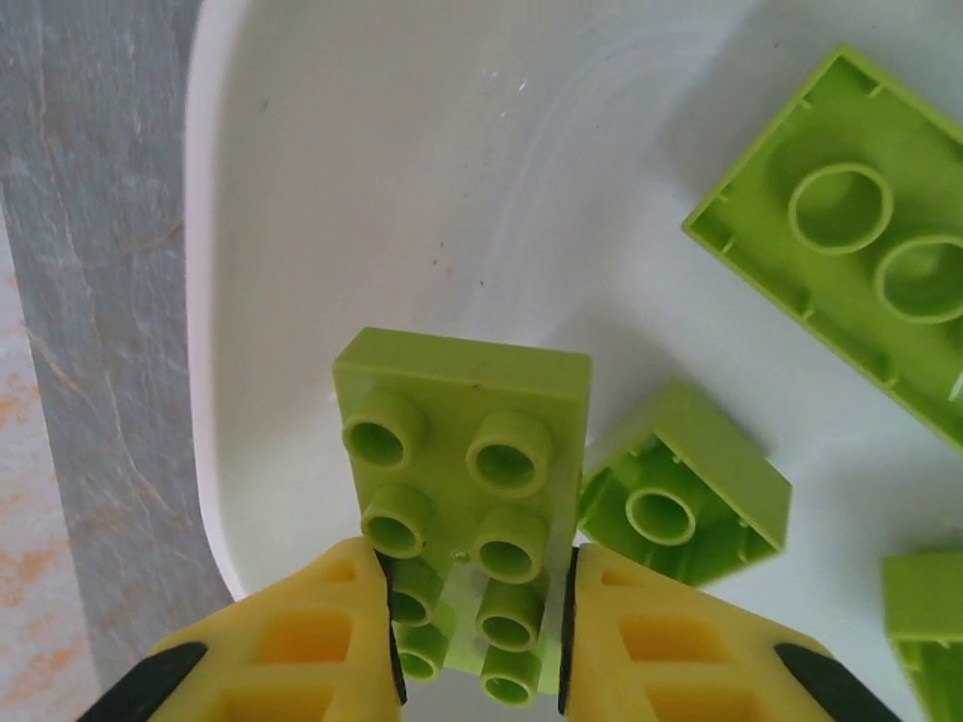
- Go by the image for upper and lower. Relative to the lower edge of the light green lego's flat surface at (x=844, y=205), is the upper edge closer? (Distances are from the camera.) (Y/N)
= Y
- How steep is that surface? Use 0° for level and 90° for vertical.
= 2 deg
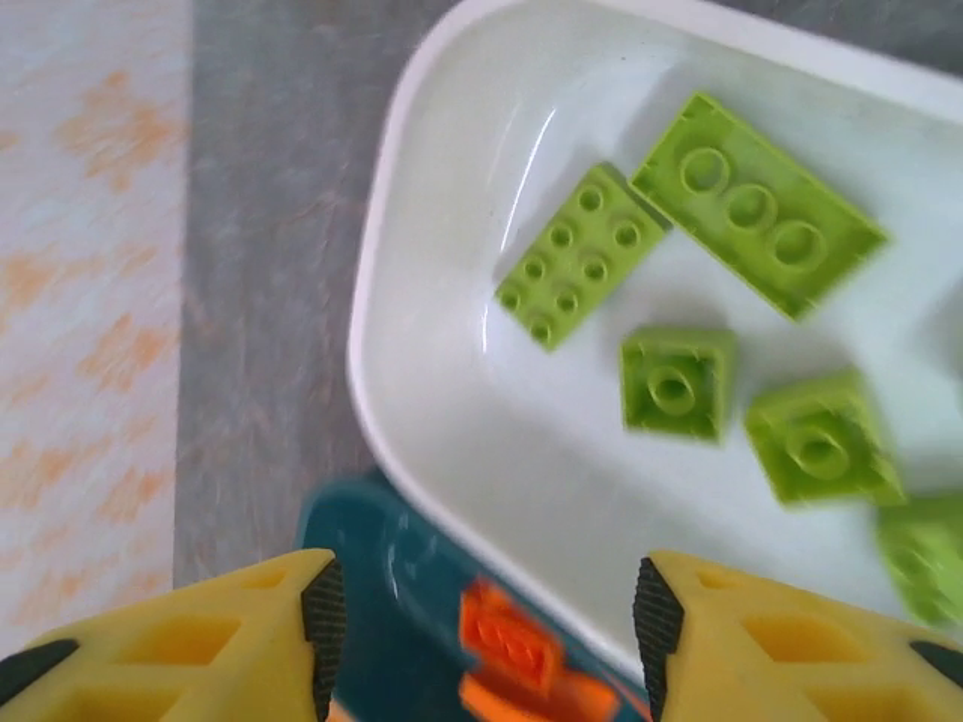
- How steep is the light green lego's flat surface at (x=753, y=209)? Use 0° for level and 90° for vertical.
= 0 deg
